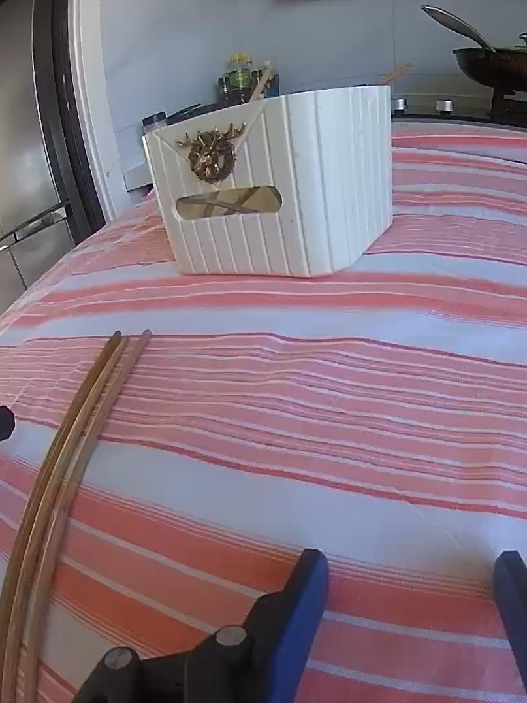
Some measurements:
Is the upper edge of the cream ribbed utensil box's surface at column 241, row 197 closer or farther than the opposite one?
closer
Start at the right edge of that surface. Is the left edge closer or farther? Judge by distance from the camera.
farther
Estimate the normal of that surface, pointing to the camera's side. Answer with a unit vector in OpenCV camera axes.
(-0.50, 0.62, -0.60)
